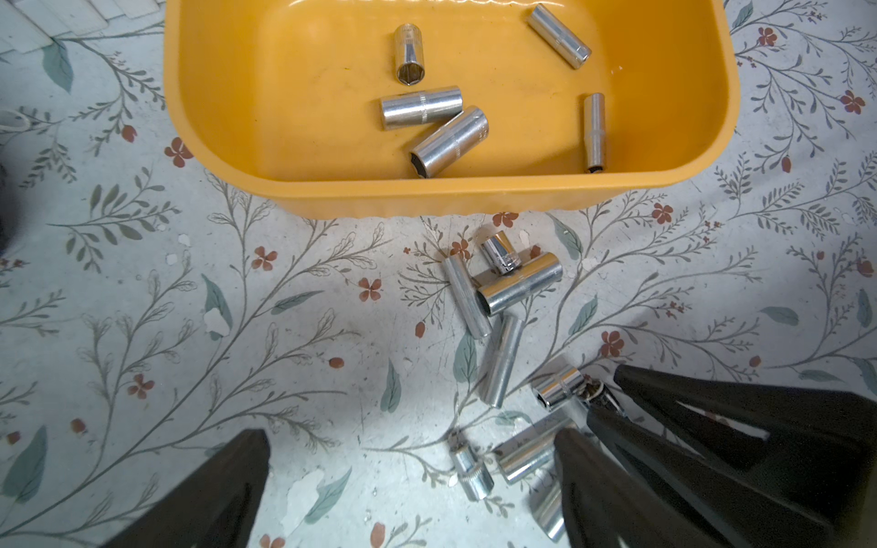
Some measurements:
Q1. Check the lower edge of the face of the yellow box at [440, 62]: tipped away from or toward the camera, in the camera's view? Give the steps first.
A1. Normal (right, down, forward): [0.11, -0.11, -0.99]
Result: Toward the camera.

